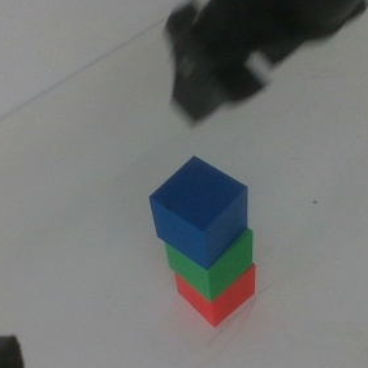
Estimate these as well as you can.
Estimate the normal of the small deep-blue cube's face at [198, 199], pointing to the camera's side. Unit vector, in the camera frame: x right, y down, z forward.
[-0.11, -0.59, -0.80]
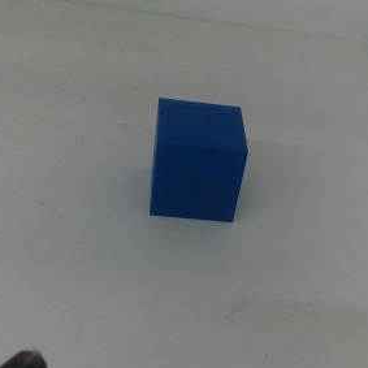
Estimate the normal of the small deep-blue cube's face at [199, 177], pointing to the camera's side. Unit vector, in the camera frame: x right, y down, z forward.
[-0.01, 0.57, -0.82]
